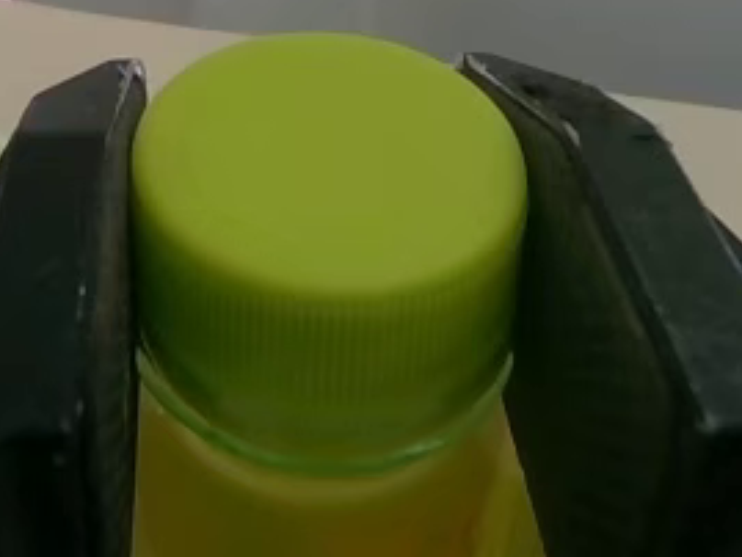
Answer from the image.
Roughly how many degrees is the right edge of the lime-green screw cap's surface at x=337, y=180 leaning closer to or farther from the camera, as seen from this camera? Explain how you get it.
Normal (right, down, forward): x=0.08, y=-0.66, z=-0.75
Result: 5 degrees farther from the camera.
